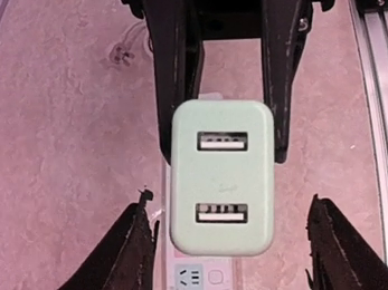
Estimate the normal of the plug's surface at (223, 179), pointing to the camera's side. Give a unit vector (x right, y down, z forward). x=-0.14, y=-0.07, z=-0.99
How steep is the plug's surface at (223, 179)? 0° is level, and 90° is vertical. 17°
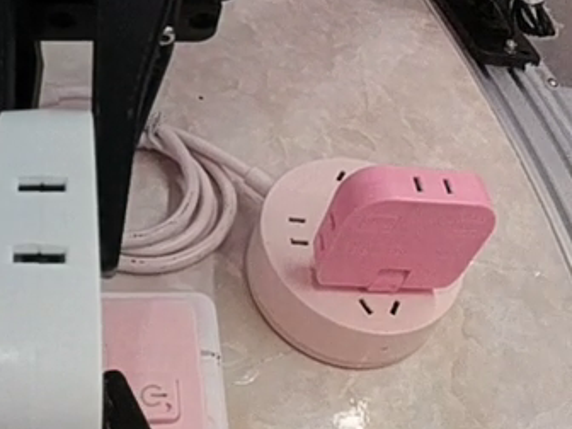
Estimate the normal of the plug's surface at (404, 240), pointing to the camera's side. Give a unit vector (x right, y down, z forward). x=0.09, y=0.77, z=-0.63
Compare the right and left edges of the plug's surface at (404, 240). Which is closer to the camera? The left edge
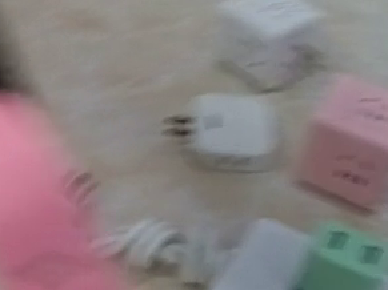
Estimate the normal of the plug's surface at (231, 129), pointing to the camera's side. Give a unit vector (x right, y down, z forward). x=0.06, y=-0.73, z=-0.68
